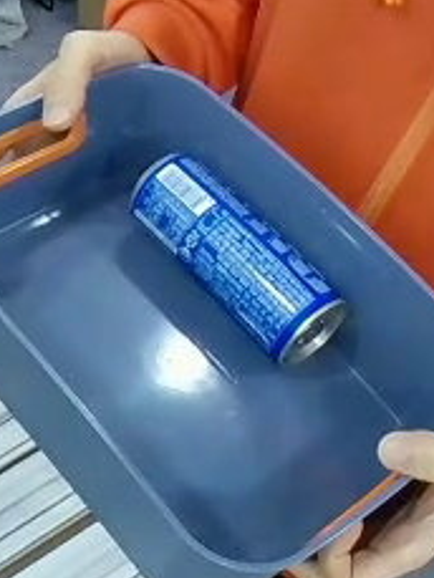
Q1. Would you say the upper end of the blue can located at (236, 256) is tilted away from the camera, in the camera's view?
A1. Yep

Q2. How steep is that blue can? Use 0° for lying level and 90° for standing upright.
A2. 5°

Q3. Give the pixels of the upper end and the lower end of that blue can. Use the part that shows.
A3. (152, 165) and (316, 350)

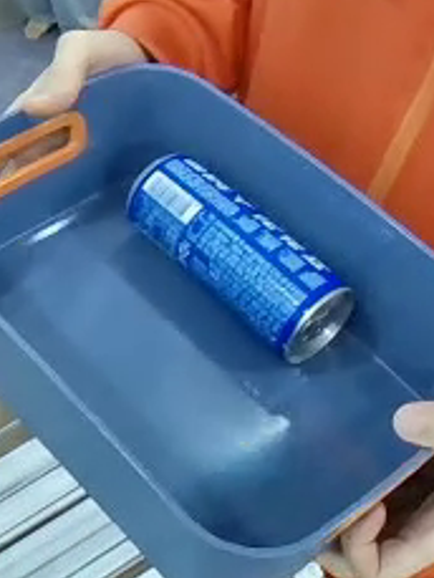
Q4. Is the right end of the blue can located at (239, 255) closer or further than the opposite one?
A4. Closer

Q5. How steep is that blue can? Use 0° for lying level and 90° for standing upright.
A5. 2°

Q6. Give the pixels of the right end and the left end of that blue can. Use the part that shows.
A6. (337, 335) and (138, 177)

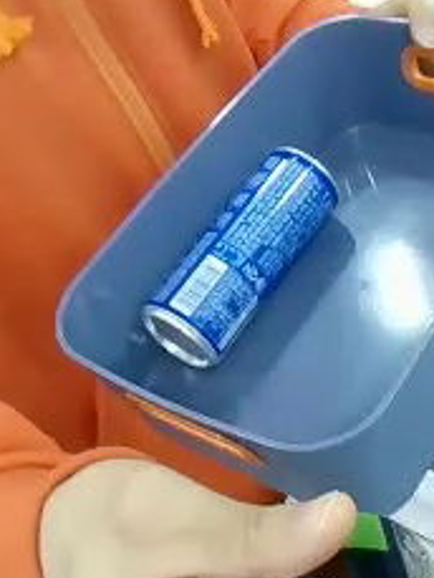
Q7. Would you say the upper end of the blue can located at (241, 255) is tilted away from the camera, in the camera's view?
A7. Yep

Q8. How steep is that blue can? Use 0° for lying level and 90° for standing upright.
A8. 0°

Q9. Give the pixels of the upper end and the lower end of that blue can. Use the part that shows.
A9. (314, 159) and (171, 353)

